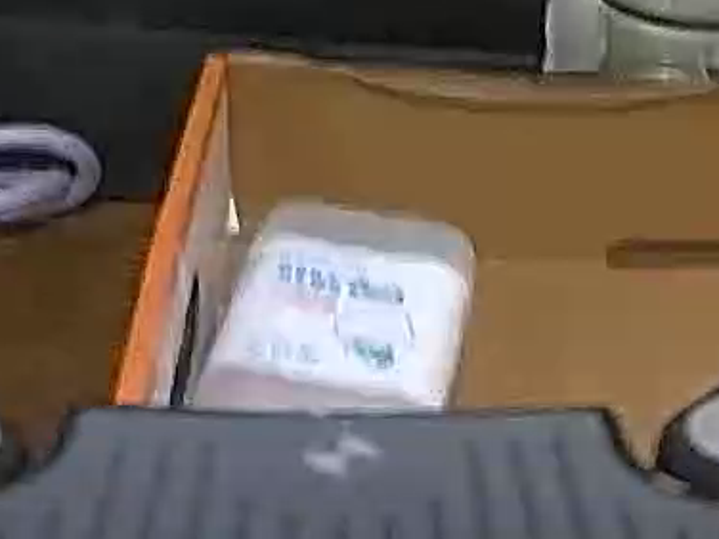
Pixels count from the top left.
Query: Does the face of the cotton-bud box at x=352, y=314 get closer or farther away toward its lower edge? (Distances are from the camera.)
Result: closer
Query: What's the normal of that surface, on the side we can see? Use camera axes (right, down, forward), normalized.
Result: [0.06, -0.72, -0.69]
